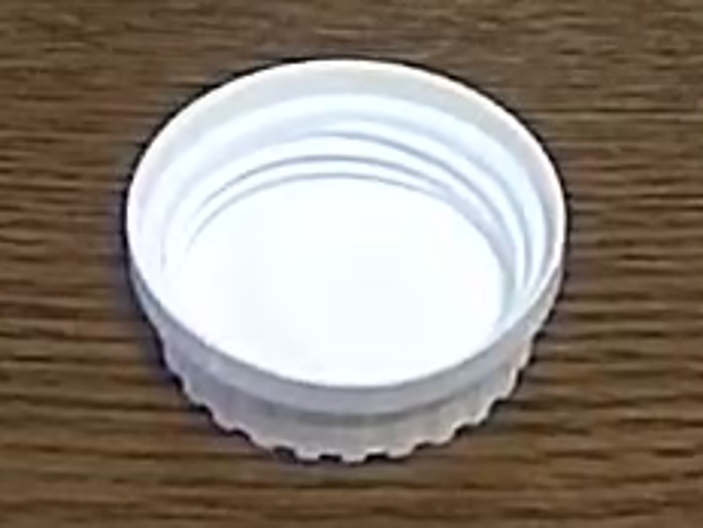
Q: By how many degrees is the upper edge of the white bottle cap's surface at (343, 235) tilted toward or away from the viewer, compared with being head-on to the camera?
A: 34 degrees away
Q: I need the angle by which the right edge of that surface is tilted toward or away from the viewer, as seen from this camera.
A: 3 degrees toward
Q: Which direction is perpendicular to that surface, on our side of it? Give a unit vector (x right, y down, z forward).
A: x=-0.04, y=-0.55, z=-0.84
